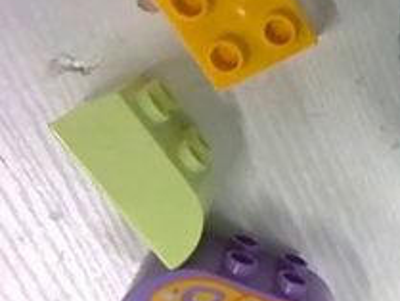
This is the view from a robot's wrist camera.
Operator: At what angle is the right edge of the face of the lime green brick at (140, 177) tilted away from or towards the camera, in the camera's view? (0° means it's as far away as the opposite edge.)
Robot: Towards by 10°.
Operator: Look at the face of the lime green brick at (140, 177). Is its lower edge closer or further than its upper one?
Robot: Further.
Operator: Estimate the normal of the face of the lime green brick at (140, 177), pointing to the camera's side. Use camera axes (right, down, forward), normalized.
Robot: x=-0.11, y=0.25, z=-0.96
